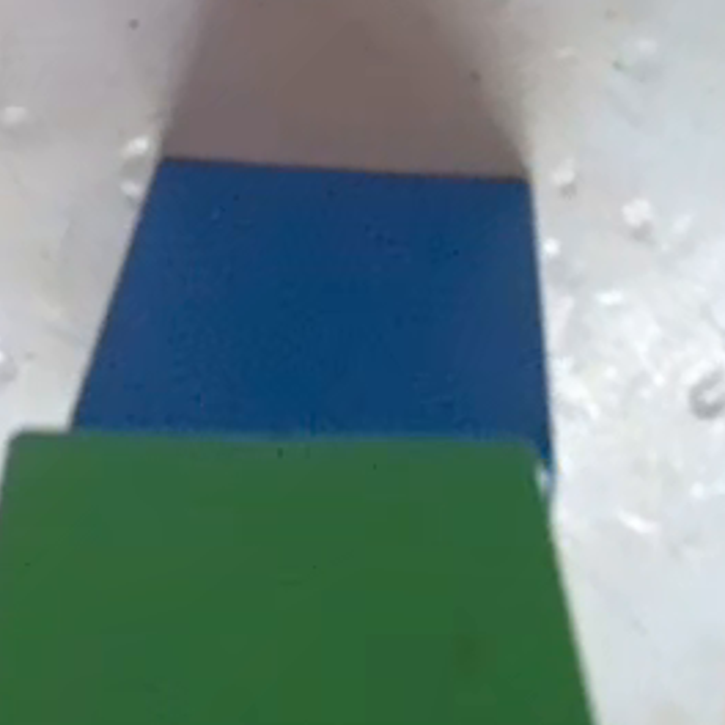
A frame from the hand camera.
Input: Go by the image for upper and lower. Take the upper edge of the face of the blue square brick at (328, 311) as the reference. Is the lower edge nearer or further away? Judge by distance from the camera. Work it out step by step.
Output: Normal (right, down, forward): [0.06, -0.80, -0.59]
Result: Nearer
